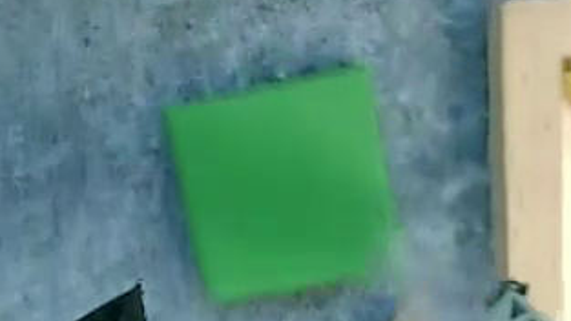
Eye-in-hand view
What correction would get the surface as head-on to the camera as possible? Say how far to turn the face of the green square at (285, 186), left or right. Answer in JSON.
{"turn": "left", "degrees": 3}

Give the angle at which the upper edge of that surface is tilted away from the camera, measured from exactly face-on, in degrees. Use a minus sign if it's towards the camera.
-12

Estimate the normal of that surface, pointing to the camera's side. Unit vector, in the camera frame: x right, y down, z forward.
(0.04, 0.18, -0.98)

